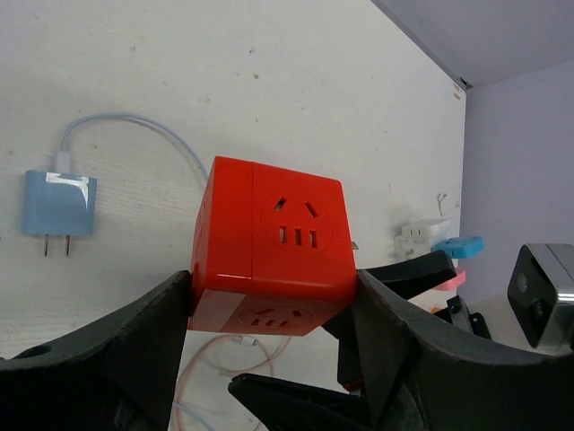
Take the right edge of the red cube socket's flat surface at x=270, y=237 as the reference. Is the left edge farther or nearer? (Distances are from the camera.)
Nearer.

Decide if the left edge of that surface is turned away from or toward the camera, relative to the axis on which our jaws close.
Toward.

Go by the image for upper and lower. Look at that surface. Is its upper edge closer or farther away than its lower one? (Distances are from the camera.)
Farther away.

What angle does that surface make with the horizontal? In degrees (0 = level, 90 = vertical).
35 degrees.

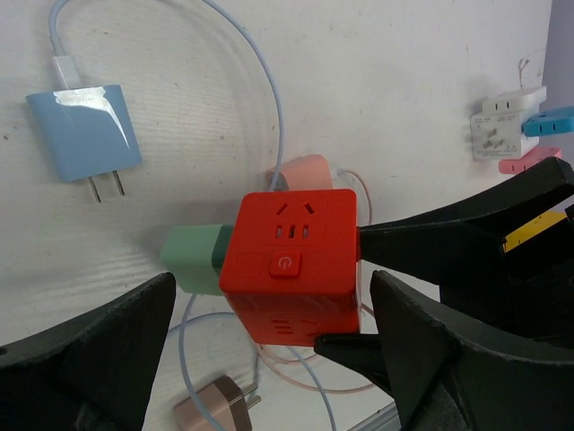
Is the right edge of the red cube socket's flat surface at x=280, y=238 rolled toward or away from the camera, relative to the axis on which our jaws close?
Toward.

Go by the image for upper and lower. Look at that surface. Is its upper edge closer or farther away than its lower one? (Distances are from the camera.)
Farther away.

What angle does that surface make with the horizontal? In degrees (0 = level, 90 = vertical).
67 degrees.

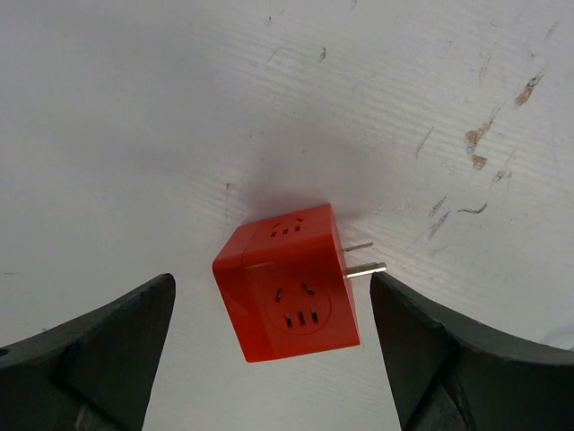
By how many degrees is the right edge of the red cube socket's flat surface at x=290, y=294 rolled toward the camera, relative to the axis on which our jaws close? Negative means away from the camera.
5

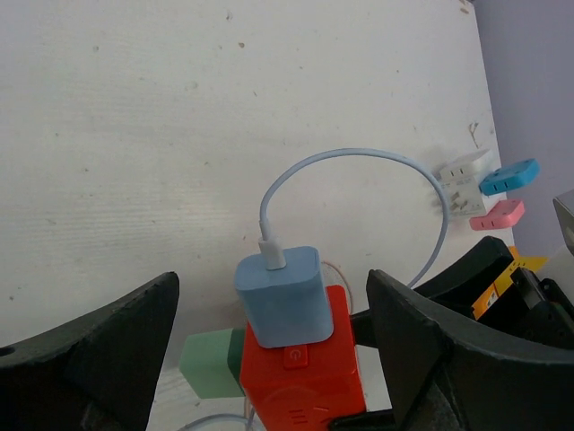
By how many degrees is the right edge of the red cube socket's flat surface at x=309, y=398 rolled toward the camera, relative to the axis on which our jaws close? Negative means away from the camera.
1

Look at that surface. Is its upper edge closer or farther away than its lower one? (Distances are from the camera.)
Closer.

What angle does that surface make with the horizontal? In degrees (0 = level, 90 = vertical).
54 degrees.

